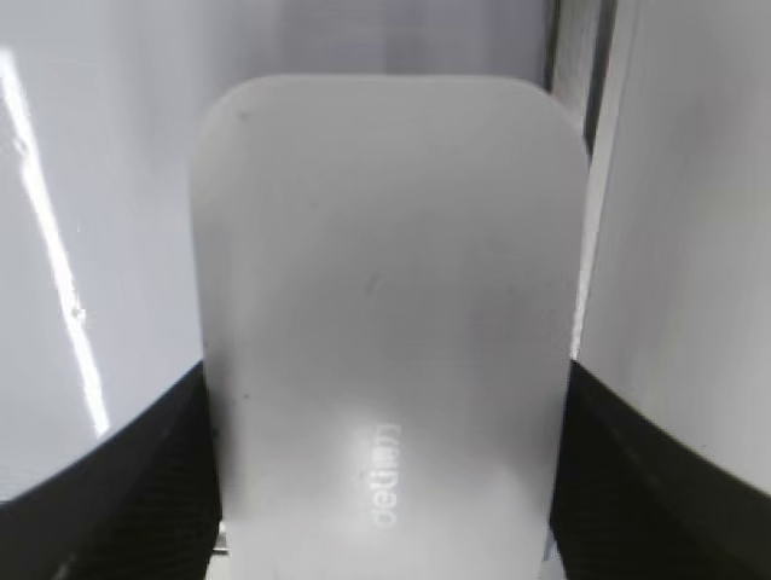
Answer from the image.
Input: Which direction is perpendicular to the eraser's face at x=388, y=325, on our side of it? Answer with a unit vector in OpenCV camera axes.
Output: x=0.00, y=0.36, z=-0.93
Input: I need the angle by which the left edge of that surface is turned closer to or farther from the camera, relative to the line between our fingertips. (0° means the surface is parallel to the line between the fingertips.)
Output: 1 degree farther
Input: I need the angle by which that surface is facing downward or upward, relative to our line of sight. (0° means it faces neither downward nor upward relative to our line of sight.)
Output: 24 degrees down
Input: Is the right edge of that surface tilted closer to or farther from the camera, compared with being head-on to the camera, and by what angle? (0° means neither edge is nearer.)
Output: 0 degrees
